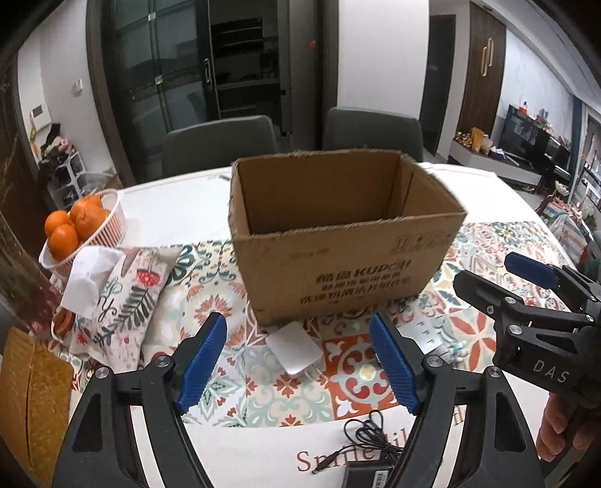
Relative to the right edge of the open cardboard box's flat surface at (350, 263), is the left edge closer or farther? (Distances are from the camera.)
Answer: closer
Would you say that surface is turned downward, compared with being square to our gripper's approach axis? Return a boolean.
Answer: true
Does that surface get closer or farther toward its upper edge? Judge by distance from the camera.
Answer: closer
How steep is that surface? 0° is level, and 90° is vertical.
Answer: 89 deg
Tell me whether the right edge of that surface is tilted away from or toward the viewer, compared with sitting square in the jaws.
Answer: away
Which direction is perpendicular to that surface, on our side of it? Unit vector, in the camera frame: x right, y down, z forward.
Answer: [0.18, 0.70, -0.69]
